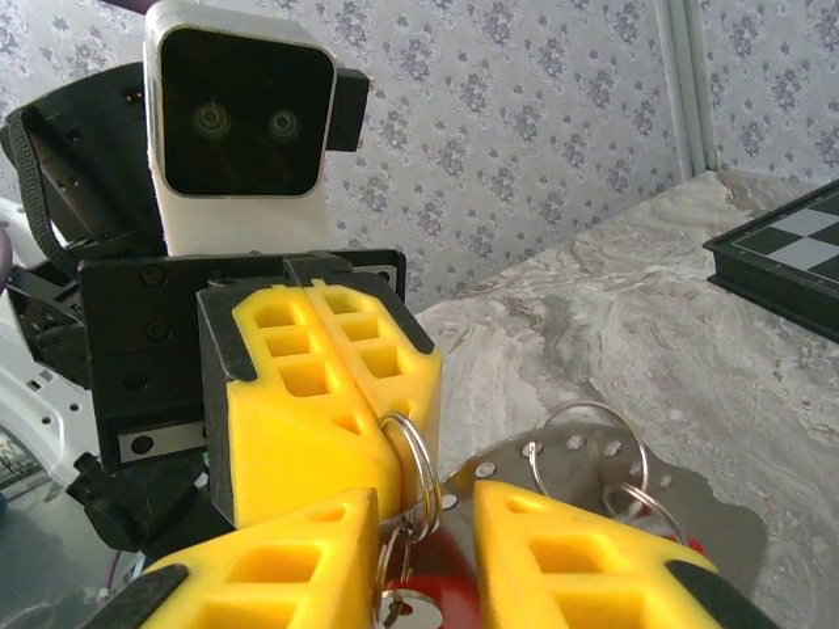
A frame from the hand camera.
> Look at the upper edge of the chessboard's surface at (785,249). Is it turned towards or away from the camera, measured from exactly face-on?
away
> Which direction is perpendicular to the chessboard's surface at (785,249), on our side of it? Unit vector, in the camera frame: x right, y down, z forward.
(-0.38, -0.81, -0.45)
